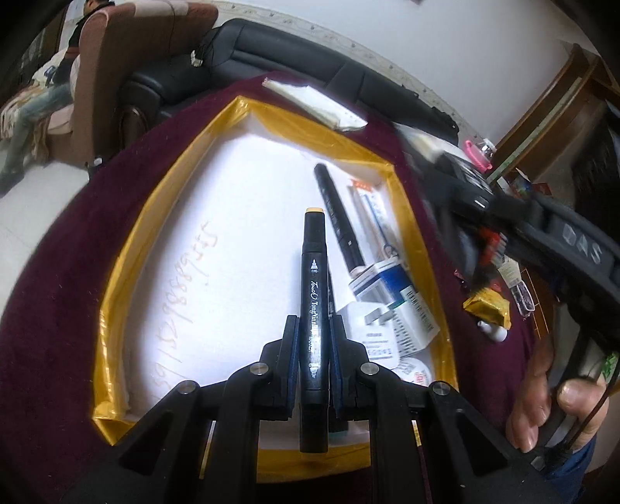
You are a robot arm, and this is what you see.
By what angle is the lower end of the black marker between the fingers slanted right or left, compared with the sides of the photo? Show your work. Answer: Ends: lower column 314, row 452; upper column 314, row 208
Result: 0°
